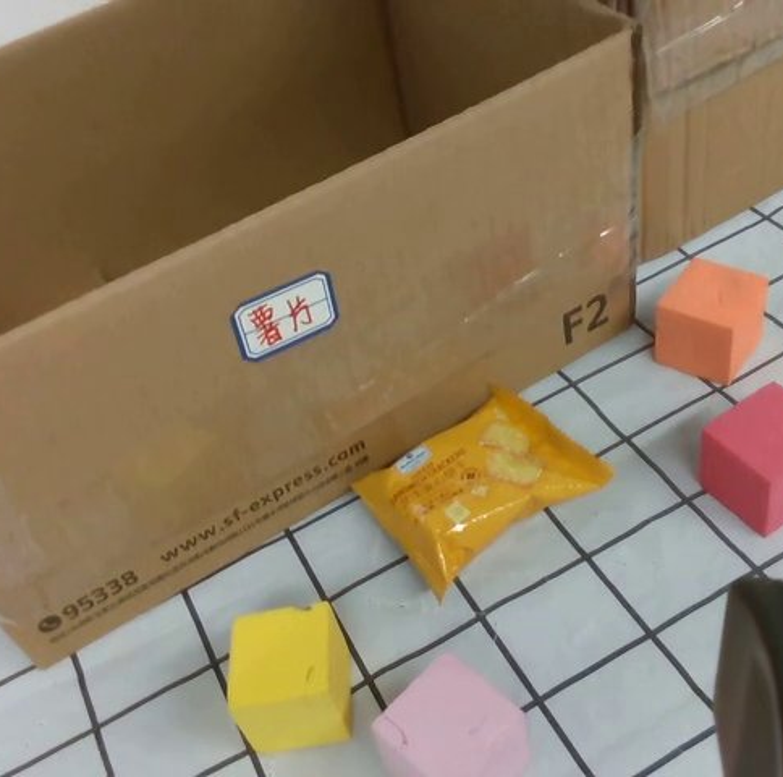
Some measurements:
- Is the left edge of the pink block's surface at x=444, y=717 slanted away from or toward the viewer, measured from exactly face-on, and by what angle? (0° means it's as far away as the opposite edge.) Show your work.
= Normal (right, down, forward): [-0.18, -0.68, -0.72]
Result: Away from the viewer by 8°
